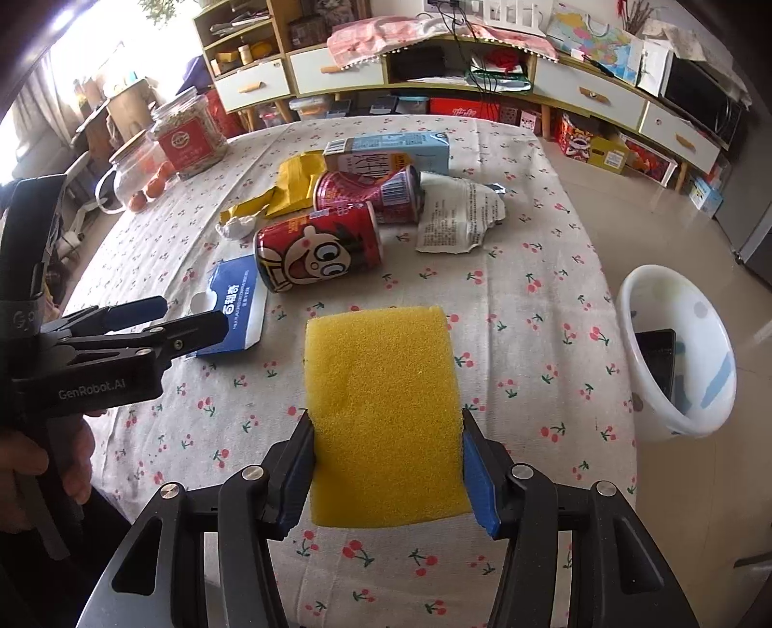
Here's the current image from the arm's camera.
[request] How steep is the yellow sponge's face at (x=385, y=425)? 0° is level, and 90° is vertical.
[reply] 7 degrees
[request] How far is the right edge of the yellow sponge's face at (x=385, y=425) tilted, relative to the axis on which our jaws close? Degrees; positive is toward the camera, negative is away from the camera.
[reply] 3
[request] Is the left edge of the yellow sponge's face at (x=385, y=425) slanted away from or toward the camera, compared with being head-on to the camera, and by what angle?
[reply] 3 degrees away
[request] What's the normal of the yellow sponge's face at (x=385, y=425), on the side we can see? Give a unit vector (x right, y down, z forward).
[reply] [-0.05, -0.41, -0.91]
